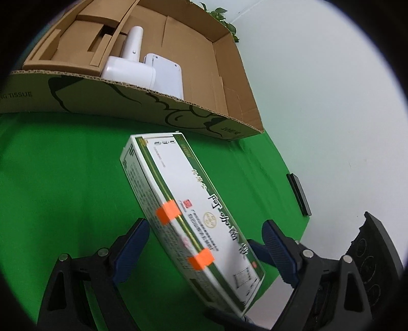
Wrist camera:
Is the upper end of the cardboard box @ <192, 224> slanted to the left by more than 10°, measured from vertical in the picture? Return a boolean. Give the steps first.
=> Ends: upper <143, 129>; lower <249, 311>
Result: true
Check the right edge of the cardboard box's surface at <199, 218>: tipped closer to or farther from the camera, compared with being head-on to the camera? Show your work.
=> Normal (right, down, forward): [0.59, -0.49, -0.64]
Result: farther
